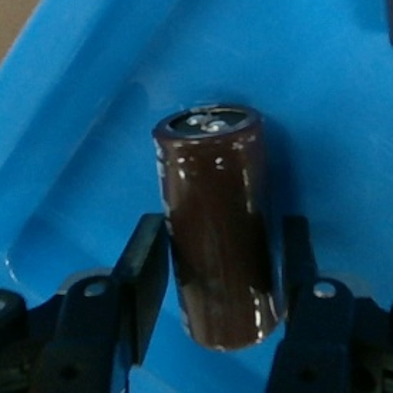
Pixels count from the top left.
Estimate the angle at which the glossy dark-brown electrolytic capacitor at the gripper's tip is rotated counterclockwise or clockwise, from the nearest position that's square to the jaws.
3 deg counterclockwise
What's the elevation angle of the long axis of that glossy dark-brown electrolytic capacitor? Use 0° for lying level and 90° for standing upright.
1 deg
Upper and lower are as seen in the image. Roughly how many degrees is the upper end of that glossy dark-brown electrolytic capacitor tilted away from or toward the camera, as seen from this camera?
28 deg toward the camera
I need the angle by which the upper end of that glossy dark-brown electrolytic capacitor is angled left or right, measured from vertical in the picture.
6 deg left
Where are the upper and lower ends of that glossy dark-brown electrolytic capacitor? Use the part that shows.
column 208, row 106 and column 233, row 348
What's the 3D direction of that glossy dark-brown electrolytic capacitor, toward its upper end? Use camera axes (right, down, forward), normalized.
(-0.11, -0.91, -0.41)
